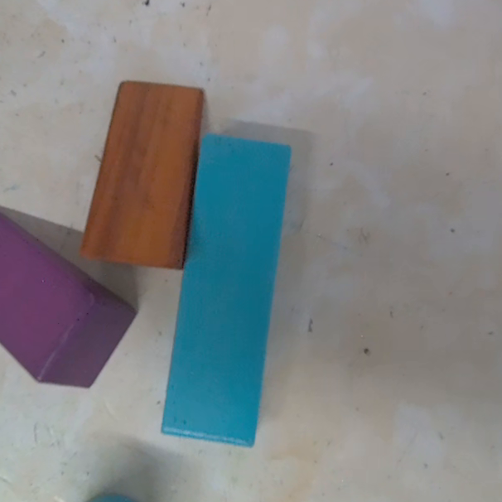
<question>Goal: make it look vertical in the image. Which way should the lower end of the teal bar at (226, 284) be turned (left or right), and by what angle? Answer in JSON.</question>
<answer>{"turn": "right", "degrees": 7}</answer>
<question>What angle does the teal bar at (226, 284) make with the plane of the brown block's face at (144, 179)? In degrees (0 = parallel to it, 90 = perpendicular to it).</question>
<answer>14 degrees</answer>
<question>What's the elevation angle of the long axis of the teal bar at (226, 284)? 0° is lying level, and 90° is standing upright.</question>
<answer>0 degrees</answer>
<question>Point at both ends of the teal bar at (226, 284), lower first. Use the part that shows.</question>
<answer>(207, 440) and (245, 138)</answer>
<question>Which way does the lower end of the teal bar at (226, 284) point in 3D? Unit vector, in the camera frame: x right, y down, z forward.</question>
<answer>x=-0.13, y=0.99, z=-0.04</answer>
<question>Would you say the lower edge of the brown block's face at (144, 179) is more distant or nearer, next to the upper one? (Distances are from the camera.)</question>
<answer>nearer</answer>
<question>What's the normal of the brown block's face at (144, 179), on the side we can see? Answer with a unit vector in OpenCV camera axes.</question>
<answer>x=0.00, y=-0.28, z=-0.96</answer>
